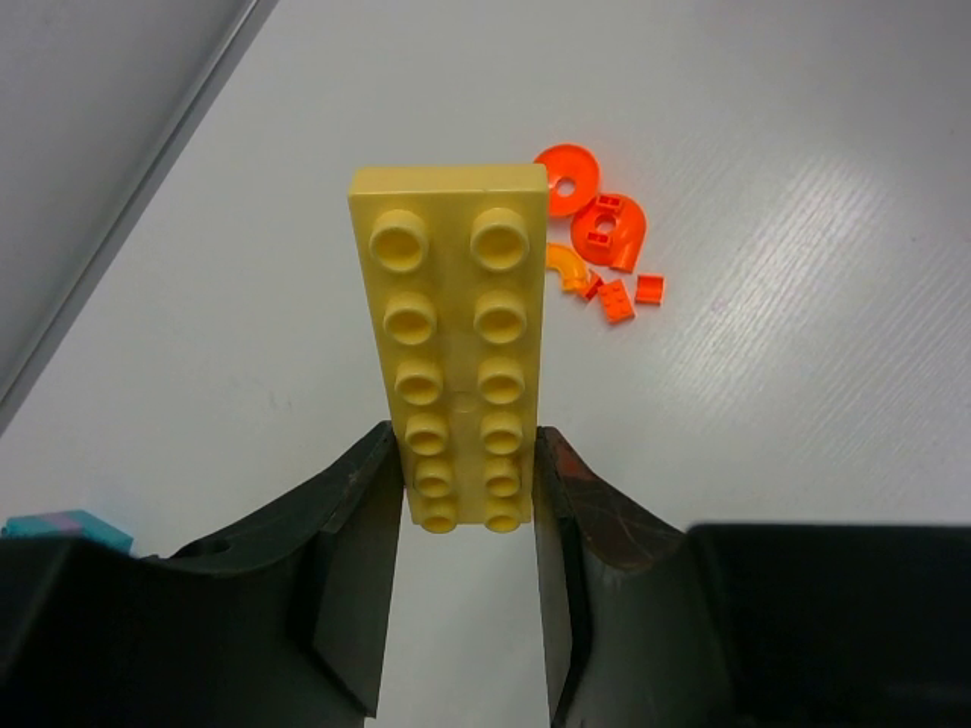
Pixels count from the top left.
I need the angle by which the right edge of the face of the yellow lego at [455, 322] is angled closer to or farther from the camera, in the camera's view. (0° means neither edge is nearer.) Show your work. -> Normal (right, down, forward): (-0.01, 0.66, -0.75)
Result: 3 deg closer
